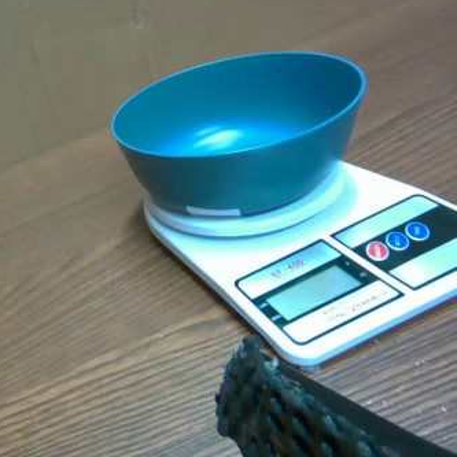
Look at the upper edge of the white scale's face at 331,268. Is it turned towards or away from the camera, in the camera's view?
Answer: Away
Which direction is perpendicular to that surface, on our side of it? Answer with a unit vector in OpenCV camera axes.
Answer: x=-0.04, y=-0.74, z=-0.67
